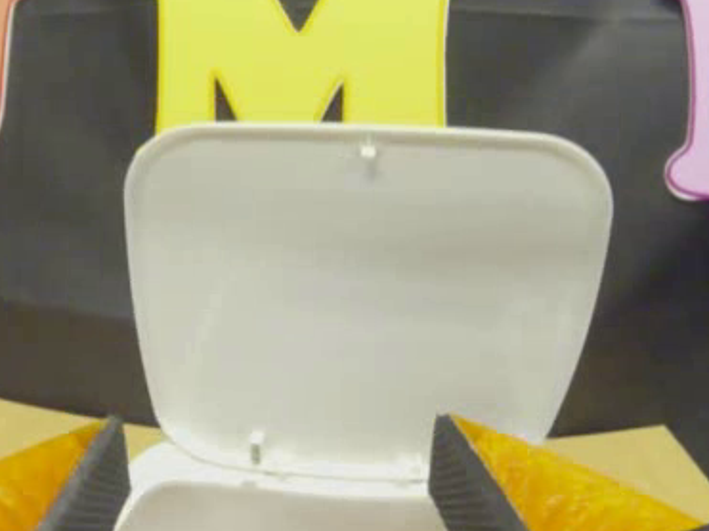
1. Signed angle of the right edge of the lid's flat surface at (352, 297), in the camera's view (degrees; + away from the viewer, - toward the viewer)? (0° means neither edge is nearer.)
-6
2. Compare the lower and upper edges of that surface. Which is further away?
The lower edge
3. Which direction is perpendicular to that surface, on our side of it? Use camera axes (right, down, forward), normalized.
[-0.08, 0.45, -0.89]
